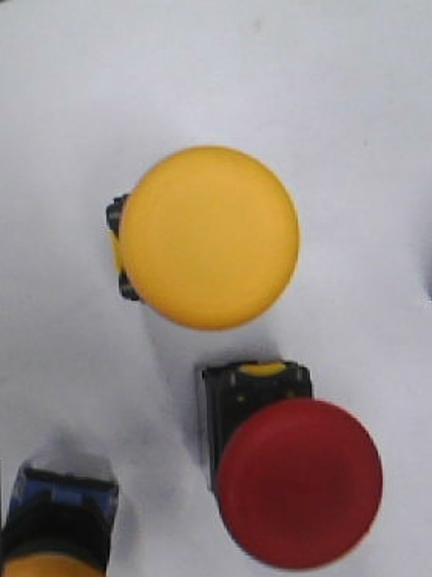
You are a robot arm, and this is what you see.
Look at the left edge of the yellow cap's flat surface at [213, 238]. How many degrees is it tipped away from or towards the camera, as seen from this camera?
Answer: Towards by 7°
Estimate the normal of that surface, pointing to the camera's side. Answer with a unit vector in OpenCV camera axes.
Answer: [0.12, 0.03, -0.99]
